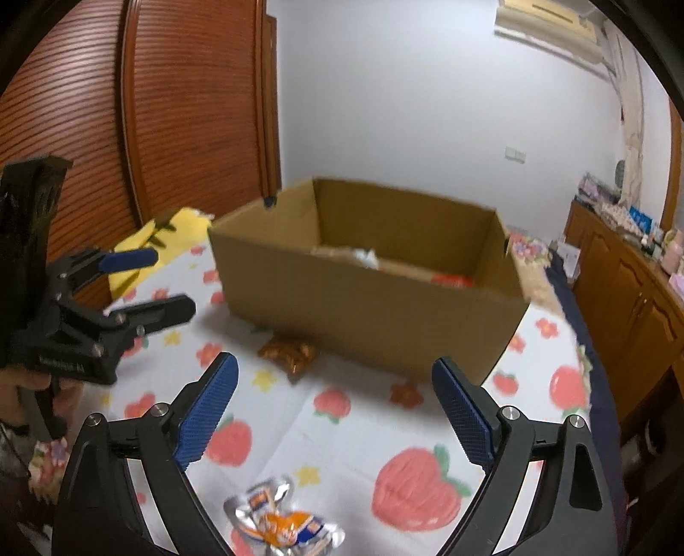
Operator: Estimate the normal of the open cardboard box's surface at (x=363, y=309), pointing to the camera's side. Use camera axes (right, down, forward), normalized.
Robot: (-0.39, 0.55, -0.74)
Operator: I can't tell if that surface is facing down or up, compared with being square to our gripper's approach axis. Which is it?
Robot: Down.
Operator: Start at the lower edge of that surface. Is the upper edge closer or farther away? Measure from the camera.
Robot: Closer.
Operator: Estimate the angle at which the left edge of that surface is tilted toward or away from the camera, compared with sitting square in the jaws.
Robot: 24° away.
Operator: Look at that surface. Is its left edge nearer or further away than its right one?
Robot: Further away.
